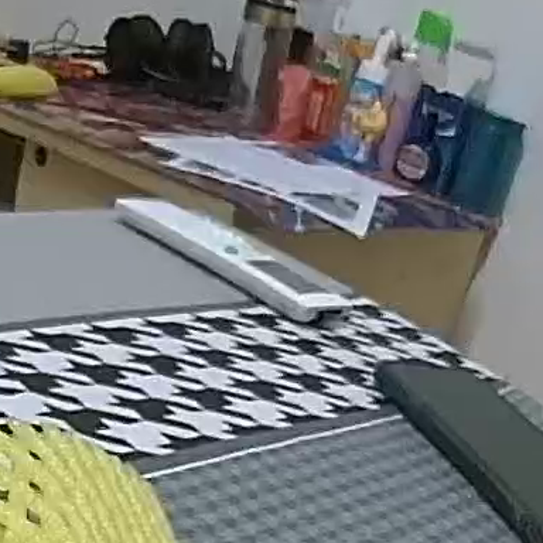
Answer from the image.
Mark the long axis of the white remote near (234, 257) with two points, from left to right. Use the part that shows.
(118, 197) and (349, 320)
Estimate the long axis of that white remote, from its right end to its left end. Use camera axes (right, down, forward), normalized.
[-0.72, -0.39, 0.58]
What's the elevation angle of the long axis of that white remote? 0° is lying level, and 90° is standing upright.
0°
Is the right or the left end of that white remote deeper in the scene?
left
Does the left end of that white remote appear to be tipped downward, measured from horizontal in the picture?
no
